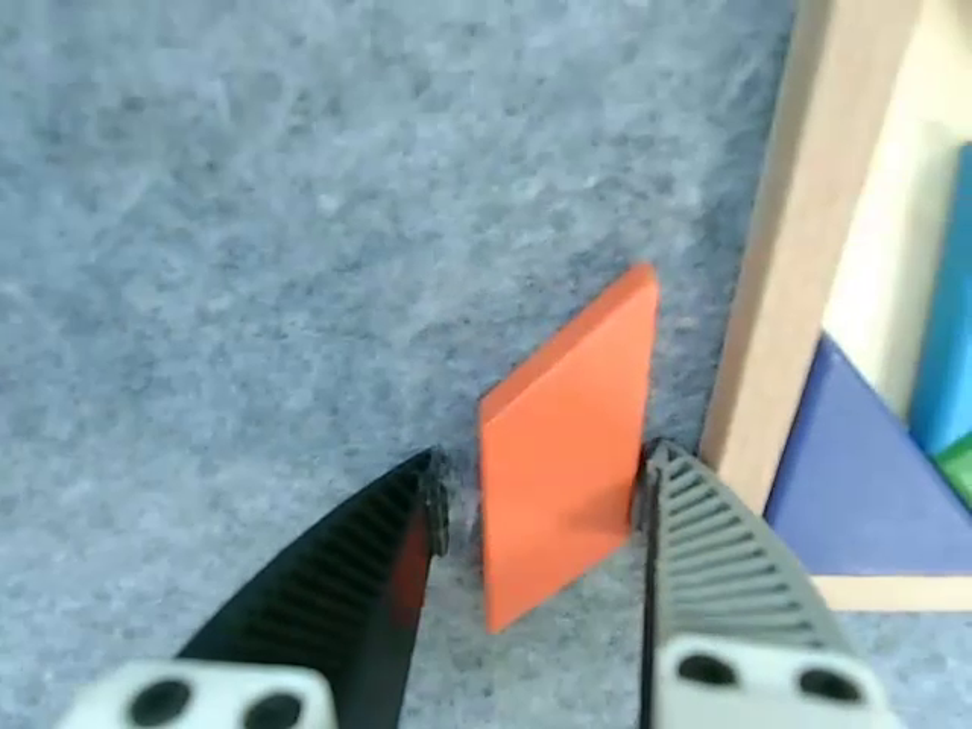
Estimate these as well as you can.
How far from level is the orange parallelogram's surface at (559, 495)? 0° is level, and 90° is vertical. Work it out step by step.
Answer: Normal (right, down, forward): x=0.10, y=0.53, z=-0.84
Up: x=0.02, y=0.50, z=-0.87
Result: 5 deg
